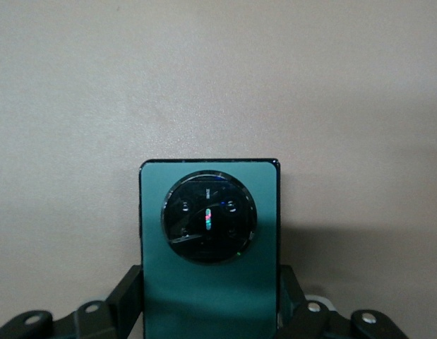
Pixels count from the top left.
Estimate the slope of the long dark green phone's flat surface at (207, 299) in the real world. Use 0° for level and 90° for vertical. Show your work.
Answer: Normal (right, down, forward): (-0.03, -0.01, -1.00)
Up: (-0.01, -0.05, -1.00)
Result: 2 degrees
